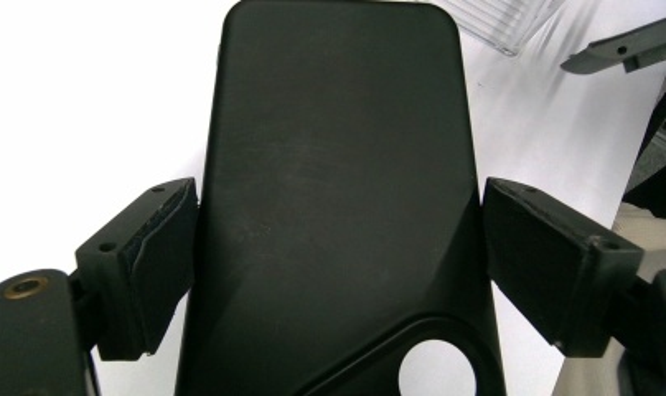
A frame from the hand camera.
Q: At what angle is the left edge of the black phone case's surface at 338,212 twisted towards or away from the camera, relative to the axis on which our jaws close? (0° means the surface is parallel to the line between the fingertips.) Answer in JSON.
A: {"direction": "towards", "degrees": 1}
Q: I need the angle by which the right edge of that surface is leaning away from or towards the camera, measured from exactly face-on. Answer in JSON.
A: {"direction": "away", "degrees": 4}
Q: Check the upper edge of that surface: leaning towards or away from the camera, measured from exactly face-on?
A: away
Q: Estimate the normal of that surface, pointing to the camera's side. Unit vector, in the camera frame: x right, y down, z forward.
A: (0.06, -0.29, -0.96)
